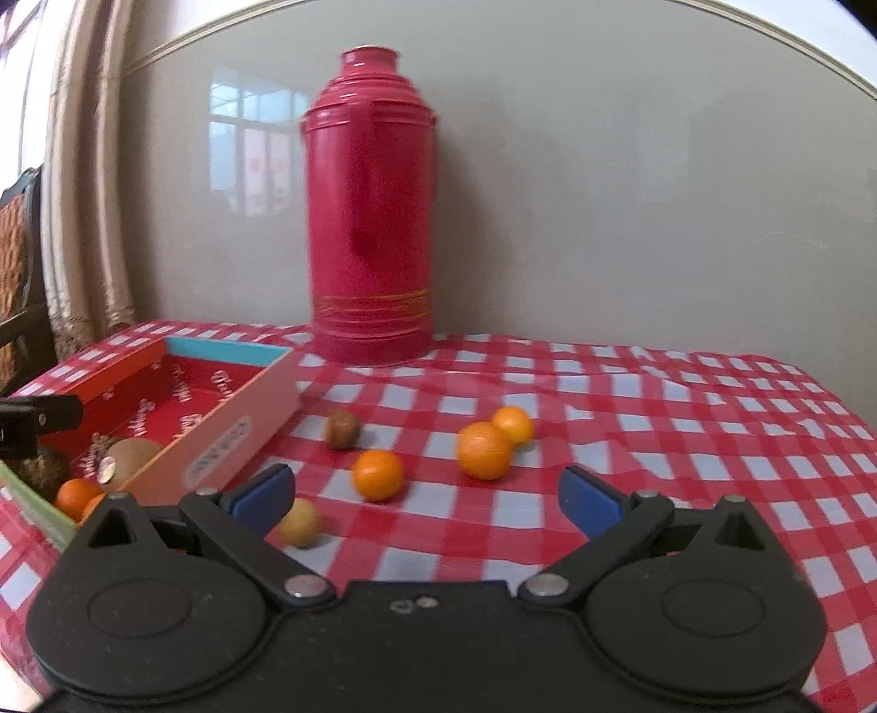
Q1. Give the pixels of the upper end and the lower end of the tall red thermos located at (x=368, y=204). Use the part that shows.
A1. (x=366, y=45) and (x=377, y=367)

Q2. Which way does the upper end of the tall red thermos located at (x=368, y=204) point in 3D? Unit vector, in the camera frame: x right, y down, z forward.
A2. x=0.00, y=-0.91, z=-0.41

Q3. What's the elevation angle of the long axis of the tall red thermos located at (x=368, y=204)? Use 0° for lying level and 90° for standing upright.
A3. 89 degrees.

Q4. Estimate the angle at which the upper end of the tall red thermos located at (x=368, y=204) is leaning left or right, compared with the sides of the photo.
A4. 2 degrees left.

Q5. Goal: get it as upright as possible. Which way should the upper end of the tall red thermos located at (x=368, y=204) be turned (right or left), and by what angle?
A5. Turn it 1 degree right.

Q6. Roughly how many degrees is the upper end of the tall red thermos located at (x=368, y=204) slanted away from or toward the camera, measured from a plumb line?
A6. 1 degree toward the camera.

